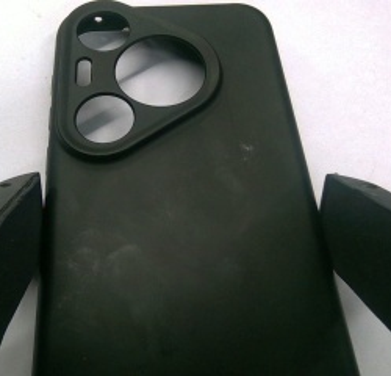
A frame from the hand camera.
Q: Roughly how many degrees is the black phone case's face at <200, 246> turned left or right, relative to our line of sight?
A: 8° right
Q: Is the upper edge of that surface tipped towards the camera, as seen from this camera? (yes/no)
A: no
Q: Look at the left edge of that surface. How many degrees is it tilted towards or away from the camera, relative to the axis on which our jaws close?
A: 1° away
